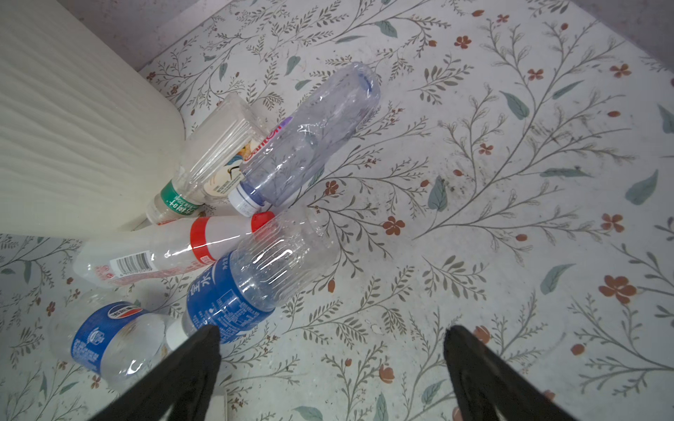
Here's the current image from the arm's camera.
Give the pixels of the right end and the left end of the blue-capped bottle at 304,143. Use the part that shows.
376,75 and 236,209
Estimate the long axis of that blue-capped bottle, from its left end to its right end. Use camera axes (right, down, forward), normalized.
(0.75, -0.66, -0.02)
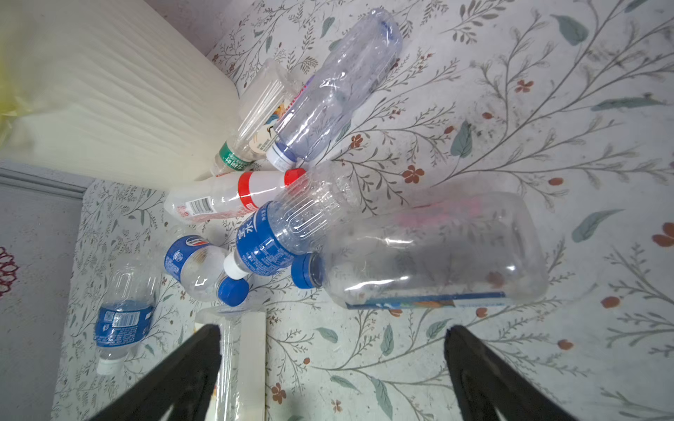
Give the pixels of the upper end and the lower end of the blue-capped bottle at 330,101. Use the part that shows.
396,21 and 275,166
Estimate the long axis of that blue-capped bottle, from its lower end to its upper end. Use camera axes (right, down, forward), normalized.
(0.70, -0.67, -0.25)
